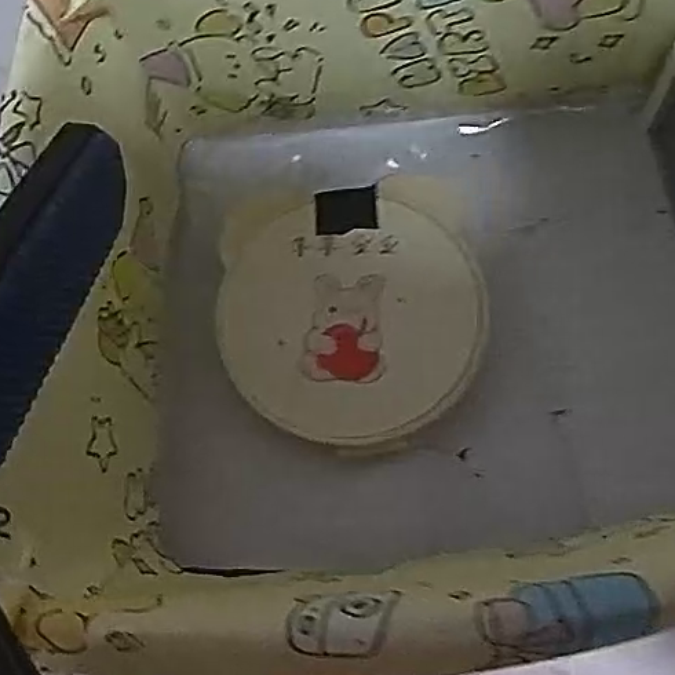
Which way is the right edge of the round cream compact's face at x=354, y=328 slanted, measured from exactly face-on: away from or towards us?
towards us
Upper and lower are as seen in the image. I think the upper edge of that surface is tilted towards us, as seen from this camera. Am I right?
no
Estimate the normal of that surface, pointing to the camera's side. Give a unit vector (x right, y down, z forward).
x=-0.17, y=-0.21, z=-0.96
